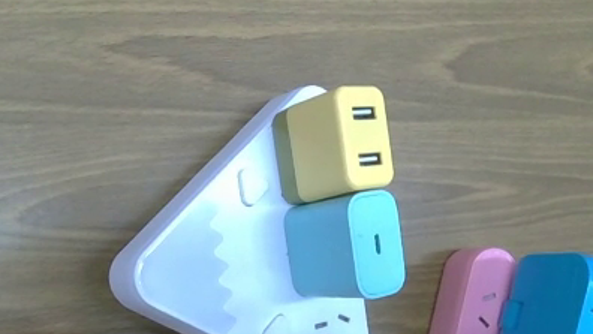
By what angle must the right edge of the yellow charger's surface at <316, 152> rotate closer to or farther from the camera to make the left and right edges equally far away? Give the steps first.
Normal (right, down, forward): x=-0.77, y=0.07, z=-0.63
Result: Turn it 49 degrees farther from the camera.

